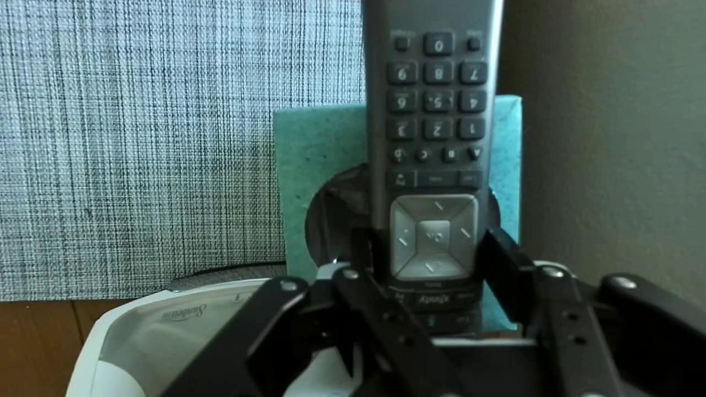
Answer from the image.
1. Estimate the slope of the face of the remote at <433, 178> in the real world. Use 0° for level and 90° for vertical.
5 degrees
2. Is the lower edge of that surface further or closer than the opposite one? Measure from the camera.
Further
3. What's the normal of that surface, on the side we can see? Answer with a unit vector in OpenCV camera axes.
[0.01, 0.22, -0.98]
